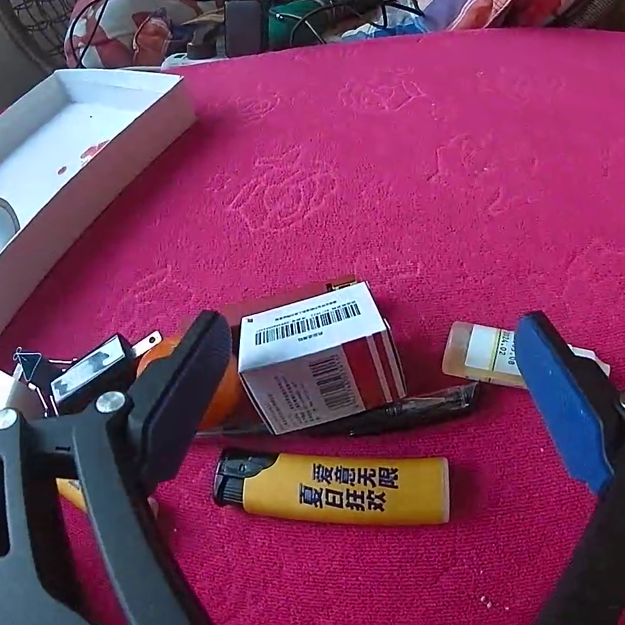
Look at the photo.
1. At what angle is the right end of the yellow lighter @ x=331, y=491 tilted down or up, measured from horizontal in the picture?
3° down.
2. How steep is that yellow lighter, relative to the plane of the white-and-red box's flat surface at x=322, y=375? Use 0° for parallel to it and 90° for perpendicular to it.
17°.
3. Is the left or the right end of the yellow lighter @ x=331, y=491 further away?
The left end.
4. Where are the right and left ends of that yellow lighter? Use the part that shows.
x=449, y=491 and x=214, y=477
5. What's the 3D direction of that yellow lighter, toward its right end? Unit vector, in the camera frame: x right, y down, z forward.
[0.96, -0.02, -0.26]
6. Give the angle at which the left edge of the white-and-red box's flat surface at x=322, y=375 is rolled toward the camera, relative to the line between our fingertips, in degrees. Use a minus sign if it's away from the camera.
12
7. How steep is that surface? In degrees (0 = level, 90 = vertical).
65°.
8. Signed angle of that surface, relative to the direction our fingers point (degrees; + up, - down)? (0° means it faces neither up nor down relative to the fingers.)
-2
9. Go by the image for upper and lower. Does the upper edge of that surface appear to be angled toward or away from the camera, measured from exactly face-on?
Toward the camera.
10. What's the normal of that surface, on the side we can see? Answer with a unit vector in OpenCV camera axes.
[0.08, 0.52, -0.85]
